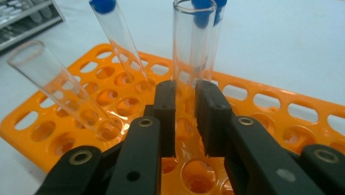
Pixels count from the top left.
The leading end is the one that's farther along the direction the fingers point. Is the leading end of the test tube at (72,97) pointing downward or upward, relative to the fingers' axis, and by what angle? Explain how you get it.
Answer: Ends: right (114,138); left (18,46)
Axis, left to right (right, down, forward): x=0.18, y=0.60, z=0.78
Fingers: x=-0.01, y=-0.31, z=0.95
Result: 55° downward
